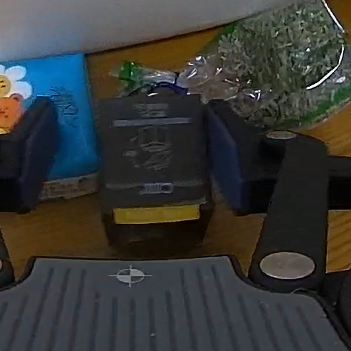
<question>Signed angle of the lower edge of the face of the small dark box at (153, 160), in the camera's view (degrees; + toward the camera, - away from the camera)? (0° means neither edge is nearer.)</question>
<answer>12</answer>
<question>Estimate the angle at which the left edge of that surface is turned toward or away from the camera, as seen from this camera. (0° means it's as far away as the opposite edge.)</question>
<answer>1 degree toward the camera</answer>
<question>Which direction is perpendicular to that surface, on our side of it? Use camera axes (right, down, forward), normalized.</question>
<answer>x=0.06, y=-0.17, z=-0.98</answer>
